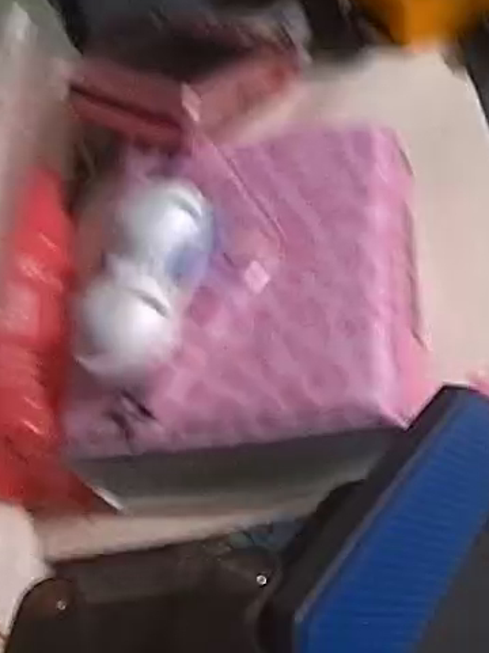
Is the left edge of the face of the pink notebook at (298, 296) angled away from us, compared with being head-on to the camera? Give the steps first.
Normal (right, down, forward): [-0.27, -0.65, -0.71]
Result: Yes.

